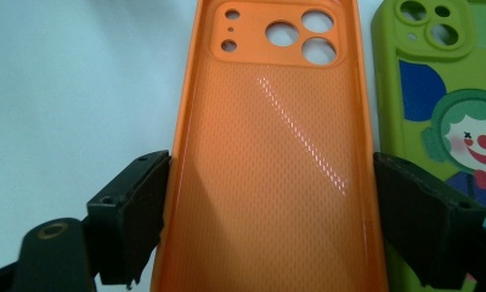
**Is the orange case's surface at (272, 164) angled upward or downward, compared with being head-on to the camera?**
Up.

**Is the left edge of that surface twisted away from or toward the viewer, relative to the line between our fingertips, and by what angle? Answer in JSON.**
{"direction": "away", "degrees": 1}

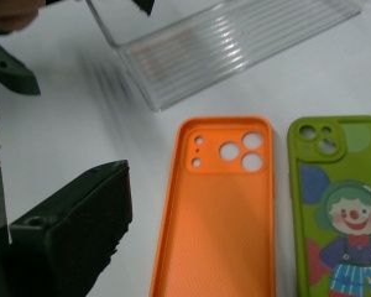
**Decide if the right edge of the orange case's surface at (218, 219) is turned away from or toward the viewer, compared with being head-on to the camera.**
Toward.

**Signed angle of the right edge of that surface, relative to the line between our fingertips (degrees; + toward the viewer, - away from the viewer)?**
7

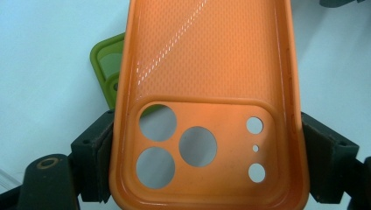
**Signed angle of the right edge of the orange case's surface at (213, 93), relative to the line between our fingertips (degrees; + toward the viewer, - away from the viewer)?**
-2

